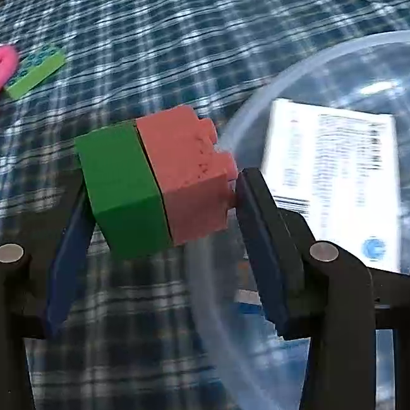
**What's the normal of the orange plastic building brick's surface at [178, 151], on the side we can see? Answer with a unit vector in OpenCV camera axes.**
(-0.02, -0.44, -0.90)

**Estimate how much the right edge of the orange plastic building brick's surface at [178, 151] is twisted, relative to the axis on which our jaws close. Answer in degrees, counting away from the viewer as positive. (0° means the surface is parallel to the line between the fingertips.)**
-5

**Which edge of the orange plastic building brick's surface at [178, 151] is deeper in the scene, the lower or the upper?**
upper

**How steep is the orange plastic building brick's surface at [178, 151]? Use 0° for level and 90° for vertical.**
12 degrees

